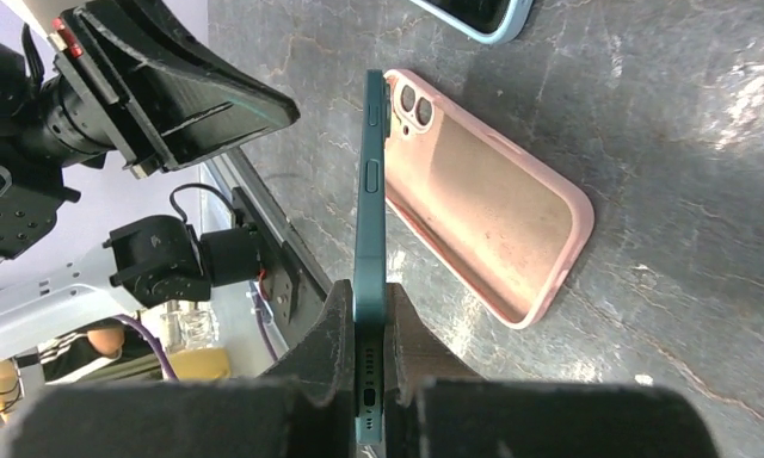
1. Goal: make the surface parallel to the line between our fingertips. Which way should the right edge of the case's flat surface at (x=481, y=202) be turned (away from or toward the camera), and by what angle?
Turn it away from the camera by 58 degrees.
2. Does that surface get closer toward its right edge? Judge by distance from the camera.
Yep.
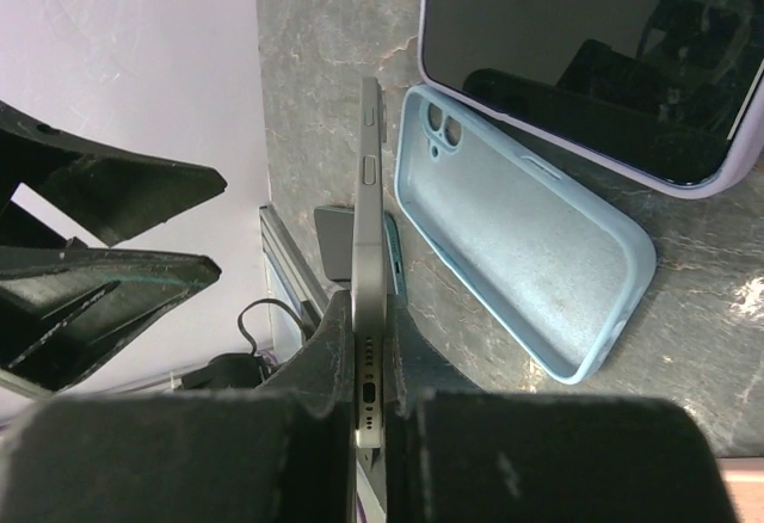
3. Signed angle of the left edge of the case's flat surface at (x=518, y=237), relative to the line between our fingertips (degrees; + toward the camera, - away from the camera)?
-63
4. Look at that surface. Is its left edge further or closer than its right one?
Further.
